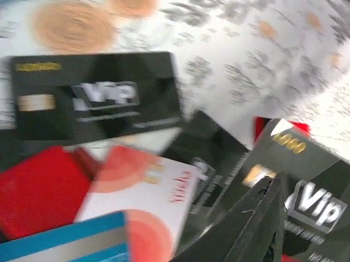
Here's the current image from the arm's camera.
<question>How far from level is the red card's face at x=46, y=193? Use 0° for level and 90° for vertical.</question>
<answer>1 degree.</answer>
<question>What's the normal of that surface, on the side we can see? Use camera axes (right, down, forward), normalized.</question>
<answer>(0.26, -0.16, -0.95)</answer>
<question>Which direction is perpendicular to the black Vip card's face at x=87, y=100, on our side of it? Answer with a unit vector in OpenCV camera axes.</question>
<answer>(0.26, -0.17, -0.95)</answer>
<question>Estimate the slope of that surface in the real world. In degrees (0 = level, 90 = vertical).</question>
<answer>1 degree.</answer>
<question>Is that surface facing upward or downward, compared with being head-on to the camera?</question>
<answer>Upward.</answer>
